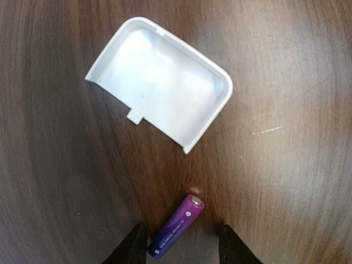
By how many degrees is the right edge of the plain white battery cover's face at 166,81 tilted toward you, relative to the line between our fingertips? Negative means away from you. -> -2
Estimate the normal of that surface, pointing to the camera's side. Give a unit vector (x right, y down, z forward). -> x=0.00, y=0.23, z=-0.97
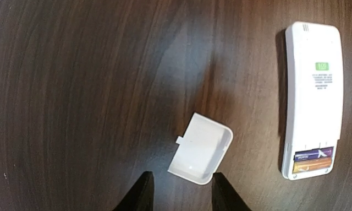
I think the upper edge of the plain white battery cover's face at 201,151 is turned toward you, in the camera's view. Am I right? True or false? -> True
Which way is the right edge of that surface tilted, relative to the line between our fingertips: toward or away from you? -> Toward
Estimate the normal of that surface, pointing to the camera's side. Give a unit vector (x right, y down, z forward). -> x=-0.31, y=0.08, z=-0.95
